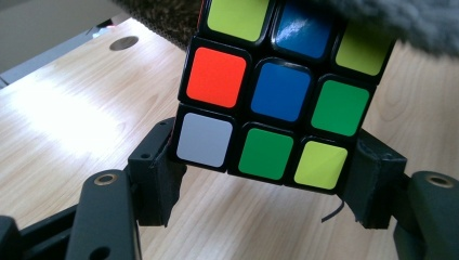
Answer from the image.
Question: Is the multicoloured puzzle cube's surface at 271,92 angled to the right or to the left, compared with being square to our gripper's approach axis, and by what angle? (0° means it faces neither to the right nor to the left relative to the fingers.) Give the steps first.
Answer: Normal (right, down, forward): (0.01, 0.28, -0.96)
Fingers: (0.00, -0.32, 0.95)
Result: to the right by 1°

